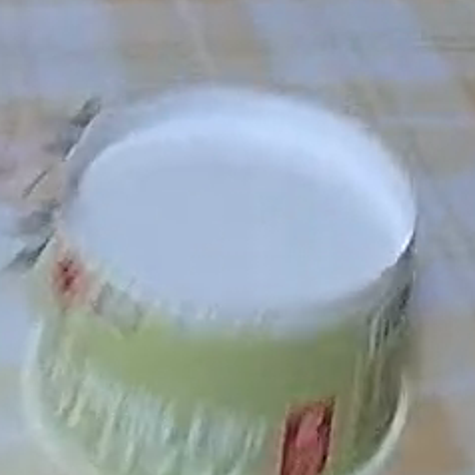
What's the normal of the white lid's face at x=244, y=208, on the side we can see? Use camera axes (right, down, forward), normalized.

x=-0.02, y=-0.73, z=-0.68

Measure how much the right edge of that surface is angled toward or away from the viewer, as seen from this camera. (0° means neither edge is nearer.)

Toward by 1°

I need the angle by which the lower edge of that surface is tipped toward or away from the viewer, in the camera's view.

Toward by 48°

